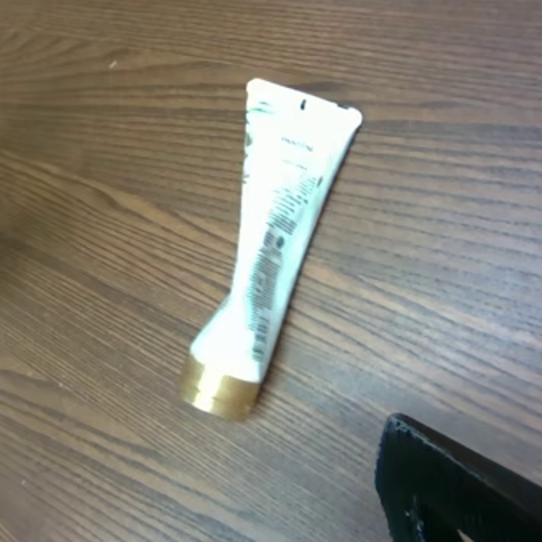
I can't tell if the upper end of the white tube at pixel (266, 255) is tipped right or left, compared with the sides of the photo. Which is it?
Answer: right
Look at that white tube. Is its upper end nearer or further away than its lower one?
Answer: further away
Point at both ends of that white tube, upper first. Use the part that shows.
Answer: (315, 90) and (218, 414)
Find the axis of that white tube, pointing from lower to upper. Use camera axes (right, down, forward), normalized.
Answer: x=0.28, y=-0.95, z=0.14
